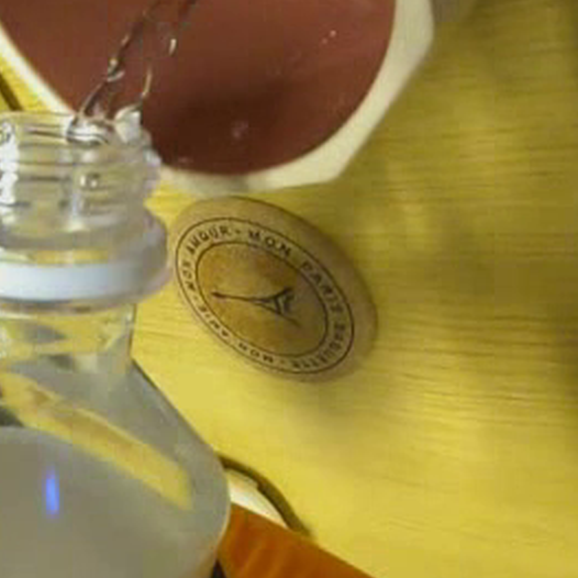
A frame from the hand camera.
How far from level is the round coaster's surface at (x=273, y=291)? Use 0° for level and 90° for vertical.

2°

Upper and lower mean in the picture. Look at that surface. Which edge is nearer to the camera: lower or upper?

the upper edge

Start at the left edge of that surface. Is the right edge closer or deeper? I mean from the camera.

closer

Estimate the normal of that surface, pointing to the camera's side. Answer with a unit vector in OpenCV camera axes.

(-0.53, 0.60, -0.59)

